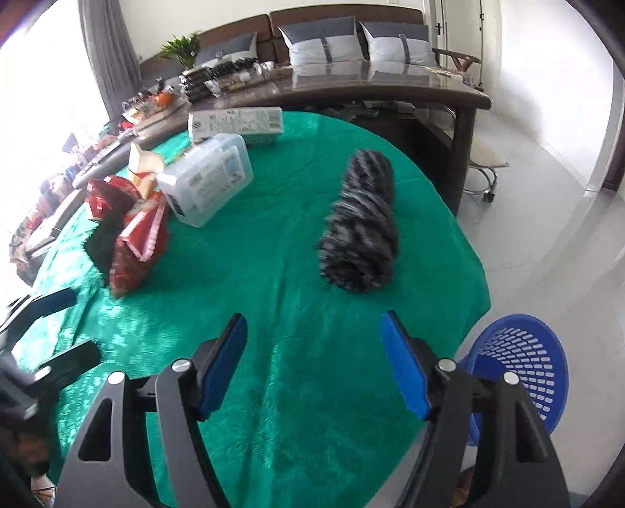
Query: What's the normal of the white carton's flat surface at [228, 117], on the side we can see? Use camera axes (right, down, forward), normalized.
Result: x=0.33, y=0.20, z=-0.92
